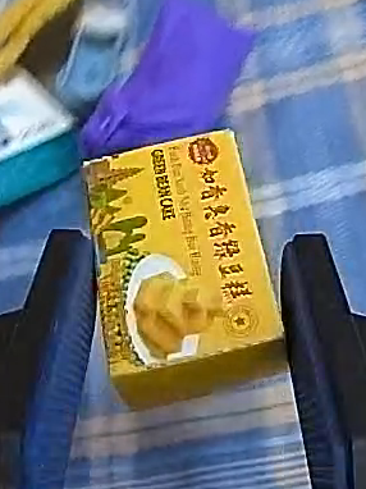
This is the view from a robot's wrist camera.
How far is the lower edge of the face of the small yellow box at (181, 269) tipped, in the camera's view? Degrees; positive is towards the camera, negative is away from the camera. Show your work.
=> Normal (right, down, forward): (-0.17, -0.44, -0.88)
Result: 25
